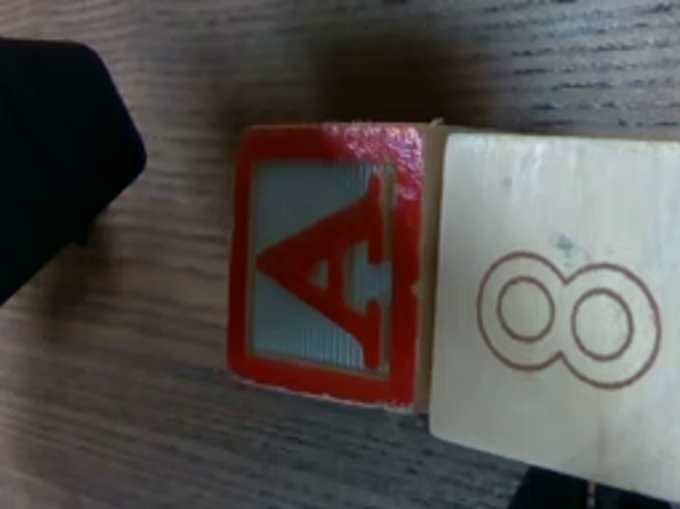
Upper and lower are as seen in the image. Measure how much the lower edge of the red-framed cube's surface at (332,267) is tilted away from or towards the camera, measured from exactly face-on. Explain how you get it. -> Normal (right, down, forward): [-0.72, 0.05, -0.69]
Result: Away by 5 deg.
